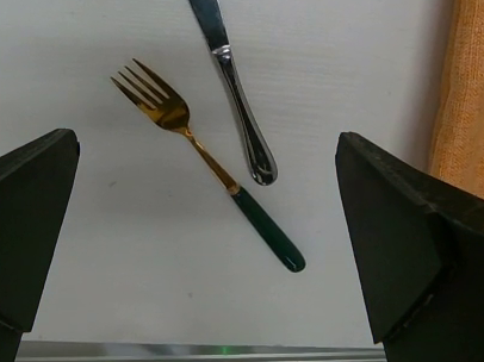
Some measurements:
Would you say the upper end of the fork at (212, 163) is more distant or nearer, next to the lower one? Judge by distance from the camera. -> nearer
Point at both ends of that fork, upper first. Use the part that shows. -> (128, 63) and (302, 269)
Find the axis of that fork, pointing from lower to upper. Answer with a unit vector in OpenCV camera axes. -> [-0.59, -0.69, -0.42]
